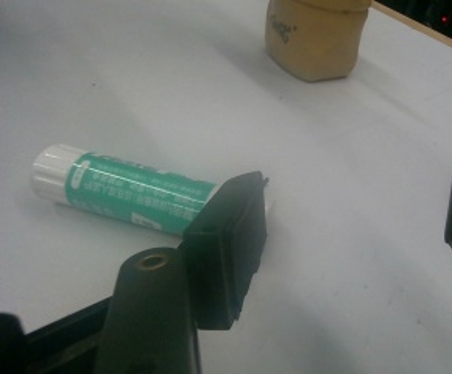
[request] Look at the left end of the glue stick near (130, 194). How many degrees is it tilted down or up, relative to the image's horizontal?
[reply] up by 15°
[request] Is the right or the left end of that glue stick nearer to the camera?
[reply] the right end
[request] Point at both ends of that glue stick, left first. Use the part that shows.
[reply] (31, 167) and (208, 215)
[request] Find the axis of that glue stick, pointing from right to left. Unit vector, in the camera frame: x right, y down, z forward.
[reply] [-0.92, -0.26, 0.30]
